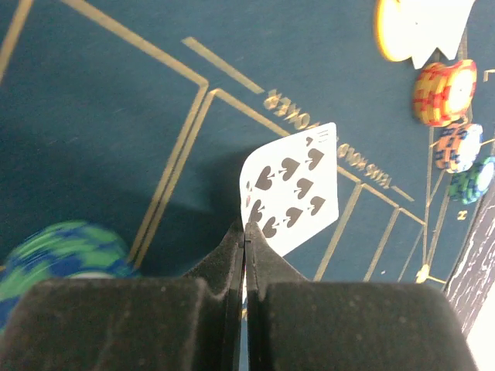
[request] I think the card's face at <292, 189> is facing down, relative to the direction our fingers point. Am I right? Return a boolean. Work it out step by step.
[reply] Normal (right, down, forward): [0.58, 0.27, -0.77]
Fingers: [0.00, -0.75, 0.66]
Result: false
